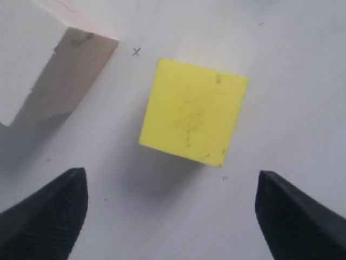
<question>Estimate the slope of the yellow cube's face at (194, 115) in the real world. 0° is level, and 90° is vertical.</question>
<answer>0°</answer>
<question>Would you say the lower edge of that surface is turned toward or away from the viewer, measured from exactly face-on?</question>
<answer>away</answer>
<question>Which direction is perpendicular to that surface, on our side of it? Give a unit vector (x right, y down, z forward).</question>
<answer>x=-0.18, y=0.19, z=-0.96</answer>
